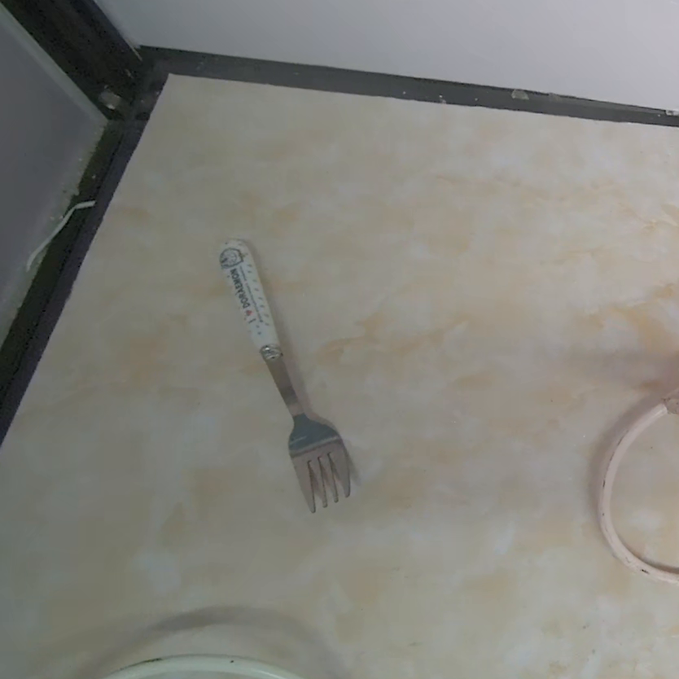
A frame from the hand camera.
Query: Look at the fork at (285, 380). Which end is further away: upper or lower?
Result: Upper.
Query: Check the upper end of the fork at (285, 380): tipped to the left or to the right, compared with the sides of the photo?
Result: Left.
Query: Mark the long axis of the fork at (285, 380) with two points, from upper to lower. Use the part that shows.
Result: (225, 241) and (338, 503)
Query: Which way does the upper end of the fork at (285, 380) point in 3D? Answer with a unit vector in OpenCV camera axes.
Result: [-0.28, -0.80, 0.53]
